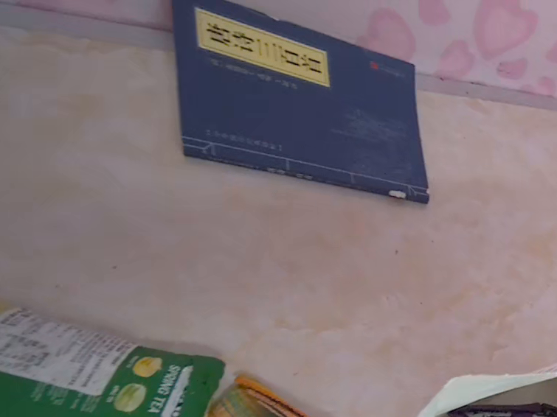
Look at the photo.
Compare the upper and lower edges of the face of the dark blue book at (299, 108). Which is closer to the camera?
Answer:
Lower.
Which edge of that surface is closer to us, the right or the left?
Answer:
Left.
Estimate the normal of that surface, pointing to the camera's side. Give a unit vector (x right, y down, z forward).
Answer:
[0.10, -0.49, -0.86]
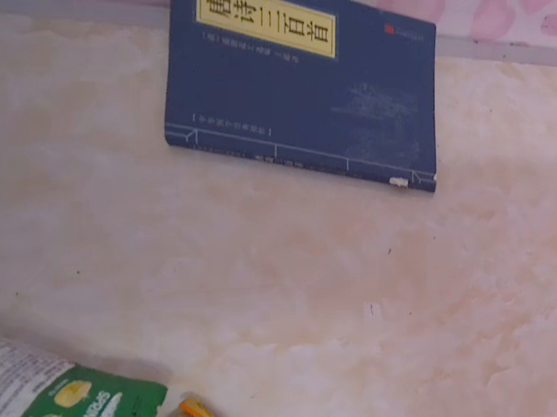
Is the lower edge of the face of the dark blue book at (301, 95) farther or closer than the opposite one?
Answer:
Closer.
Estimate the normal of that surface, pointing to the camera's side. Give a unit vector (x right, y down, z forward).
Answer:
[-0.07, -0.45, -0.89]
